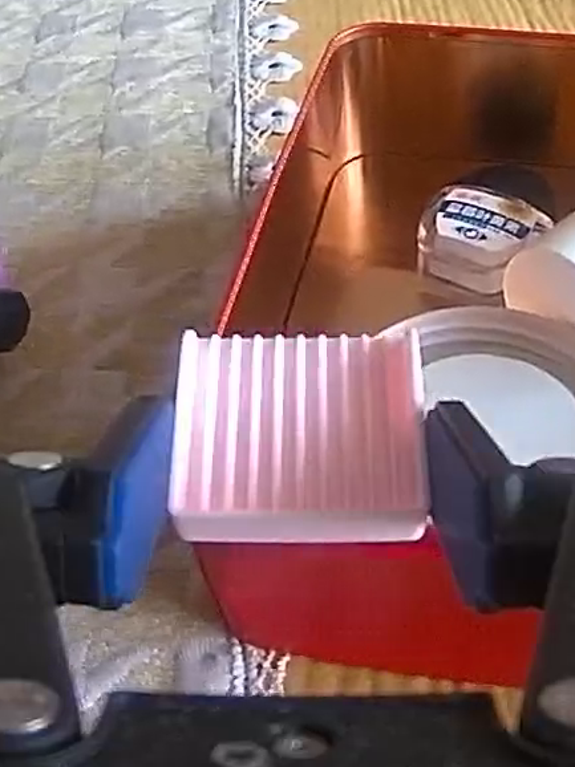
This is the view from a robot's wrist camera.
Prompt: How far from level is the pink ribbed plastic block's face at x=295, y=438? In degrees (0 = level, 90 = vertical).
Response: 11 degrees.

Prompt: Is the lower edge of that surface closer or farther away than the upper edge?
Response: Closer.

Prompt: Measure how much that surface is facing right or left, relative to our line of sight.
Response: 2 degrees left.

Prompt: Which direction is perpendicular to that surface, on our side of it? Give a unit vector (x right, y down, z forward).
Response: [-0.04, -0.48, -0.87]

